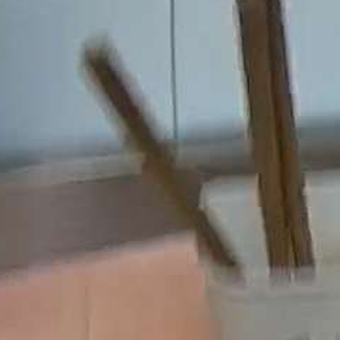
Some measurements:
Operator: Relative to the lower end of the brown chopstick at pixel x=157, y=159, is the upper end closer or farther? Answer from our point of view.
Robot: Closer.
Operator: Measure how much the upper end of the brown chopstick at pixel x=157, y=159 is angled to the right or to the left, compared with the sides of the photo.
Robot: 32° left.
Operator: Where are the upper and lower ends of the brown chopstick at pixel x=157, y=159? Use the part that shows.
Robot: x=86, y=43 and x=232, y=274
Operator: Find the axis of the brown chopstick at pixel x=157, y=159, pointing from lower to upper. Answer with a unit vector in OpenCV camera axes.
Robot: [-0.41, -0.64, -0.65]
